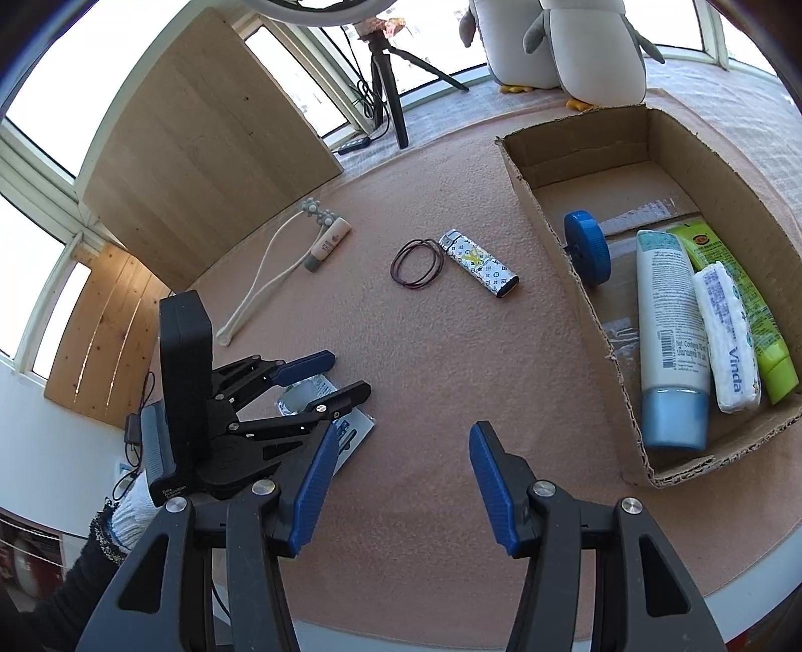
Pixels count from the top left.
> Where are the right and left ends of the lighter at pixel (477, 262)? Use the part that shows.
(511, 290) and (443, 234)
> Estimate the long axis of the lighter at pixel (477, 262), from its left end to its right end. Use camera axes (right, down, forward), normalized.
x=0.46, y=0.62, z=-0.64
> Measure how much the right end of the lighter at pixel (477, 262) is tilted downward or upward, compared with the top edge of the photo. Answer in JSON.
{"direction": "down", "degrees": 39}
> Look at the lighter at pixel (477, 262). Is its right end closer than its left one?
yes
